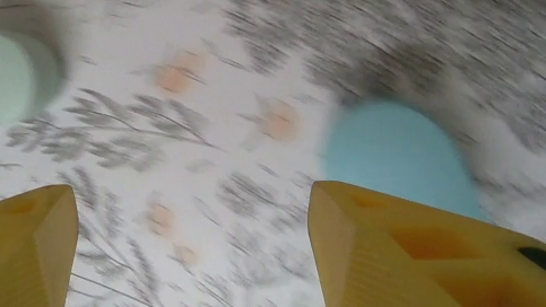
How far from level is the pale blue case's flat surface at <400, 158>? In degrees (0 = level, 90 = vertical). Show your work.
Normal (right, down, forward): (-0.19, 0.21, -0.96)
Up: (-0.19, 0.27, -0.94)
Result: 3°

